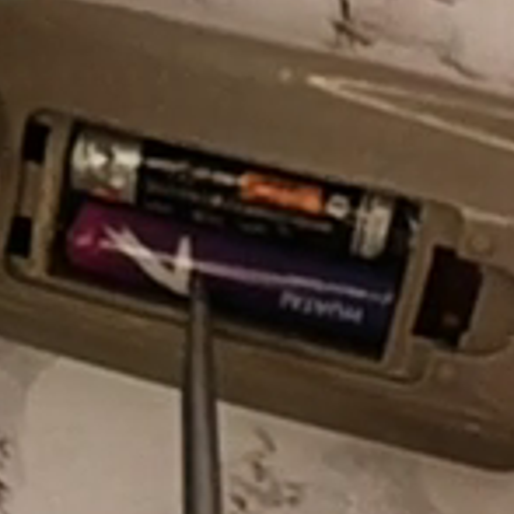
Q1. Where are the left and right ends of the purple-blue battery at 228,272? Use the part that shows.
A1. 65,228 and 392,315

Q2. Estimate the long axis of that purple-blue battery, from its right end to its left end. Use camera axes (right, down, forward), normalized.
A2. (-0.96, -0.25, 0.09)

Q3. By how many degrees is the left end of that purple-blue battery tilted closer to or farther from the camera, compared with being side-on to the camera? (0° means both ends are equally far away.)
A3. farther by 7°

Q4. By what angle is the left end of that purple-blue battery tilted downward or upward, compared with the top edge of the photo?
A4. up by 15°

